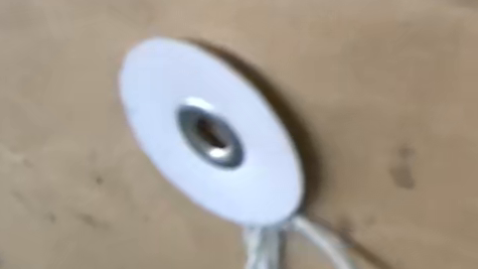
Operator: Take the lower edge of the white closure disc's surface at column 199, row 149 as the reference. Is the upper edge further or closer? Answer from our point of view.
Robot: Closer.
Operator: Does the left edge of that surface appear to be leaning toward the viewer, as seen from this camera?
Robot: No.
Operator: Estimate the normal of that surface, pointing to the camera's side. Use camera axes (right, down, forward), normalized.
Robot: x=-0.54, y=0.62, z=-0.57
